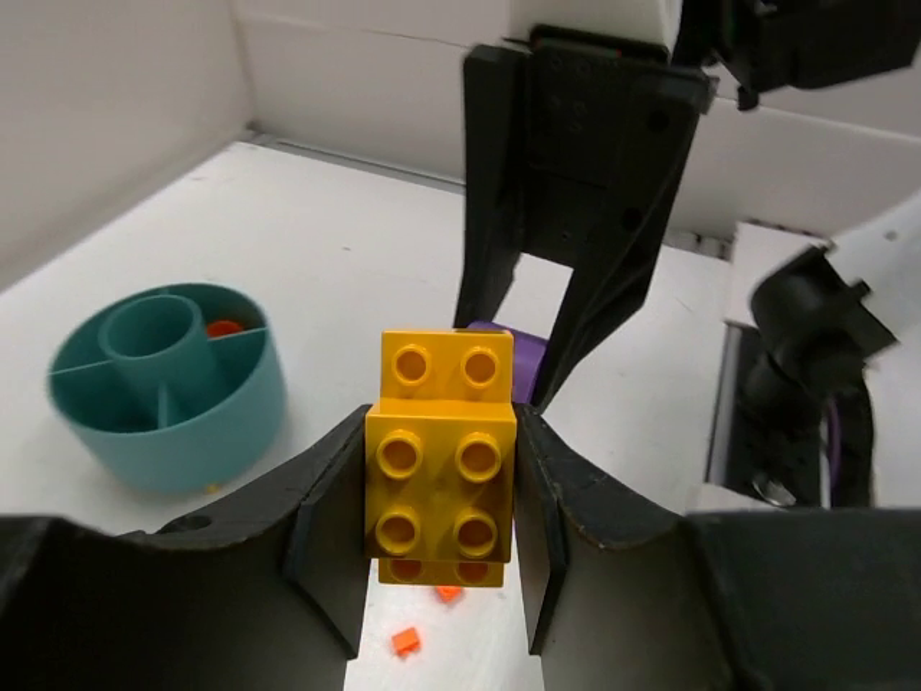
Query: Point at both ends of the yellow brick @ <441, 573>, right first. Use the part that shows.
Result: <503, 576> and <378, 571>
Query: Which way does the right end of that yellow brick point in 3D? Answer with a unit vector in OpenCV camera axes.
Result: x=1.00, y=0.02, z=-0.05
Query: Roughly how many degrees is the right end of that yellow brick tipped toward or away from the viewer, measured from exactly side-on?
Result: toward by 4 degrees
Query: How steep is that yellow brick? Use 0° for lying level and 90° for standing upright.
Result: 2 degrees
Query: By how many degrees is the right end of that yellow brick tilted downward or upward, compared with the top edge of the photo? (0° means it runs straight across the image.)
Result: down by 2 degrees
